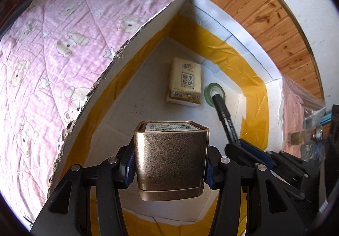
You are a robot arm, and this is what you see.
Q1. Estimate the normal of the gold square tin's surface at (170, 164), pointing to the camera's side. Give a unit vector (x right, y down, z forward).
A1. (0.14, 0.08, -0.99)

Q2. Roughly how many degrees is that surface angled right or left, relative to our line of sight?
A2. right by 9 deg

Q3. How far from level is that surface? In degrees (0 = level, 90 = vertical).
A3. 18 deg

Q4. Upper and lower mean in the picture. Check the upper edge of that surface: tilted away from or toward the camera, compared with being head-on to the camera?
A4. toward the camera

